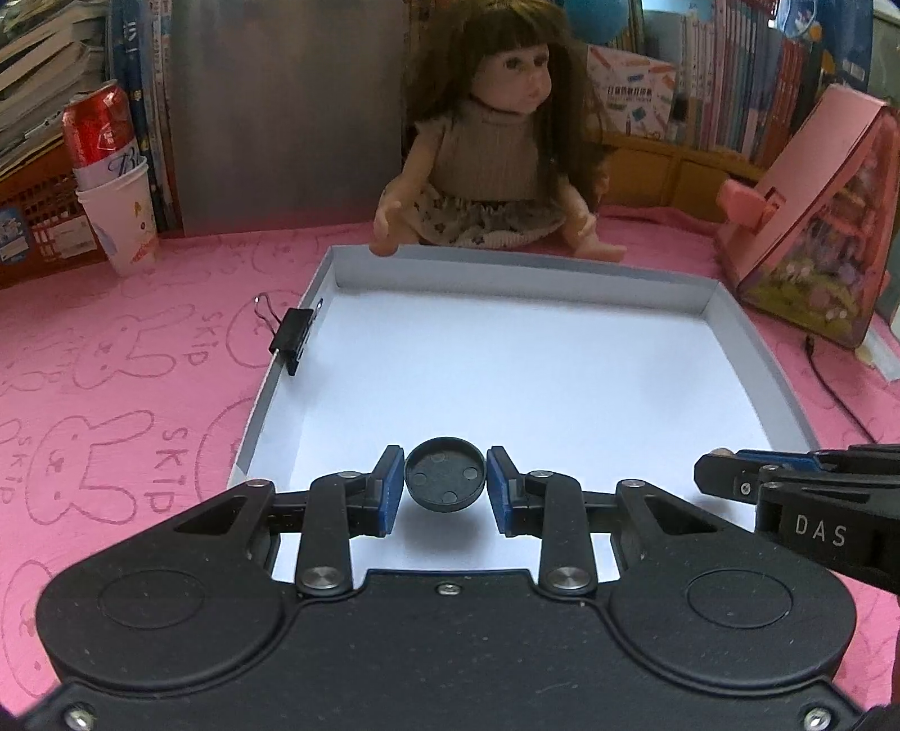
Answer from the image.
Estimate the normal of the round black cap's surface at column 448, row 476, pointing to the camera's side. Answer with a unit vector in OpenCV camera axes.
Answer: x=-0.02, y=-0.64, z=-0.77
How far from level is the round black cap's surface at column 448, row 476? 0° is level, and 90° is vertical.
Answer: 6°
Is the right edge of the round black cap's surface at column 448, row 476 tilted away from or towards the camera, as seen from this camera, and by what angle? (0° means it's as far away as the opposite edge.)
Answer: 1° towards the camera
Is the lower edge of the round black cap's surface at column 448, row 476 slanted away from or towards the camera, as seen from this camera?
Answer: towards the camera
